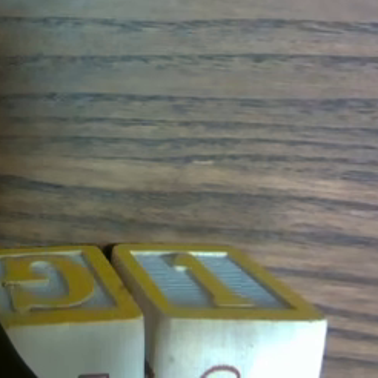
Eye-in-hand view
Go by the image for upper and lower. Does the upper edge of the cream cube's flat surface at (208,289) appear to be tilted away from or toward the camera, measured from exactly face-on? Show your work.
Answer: Normal (right, down, forward): x=0.11, y=-0.95, z=-0.29
Result: away from the camera
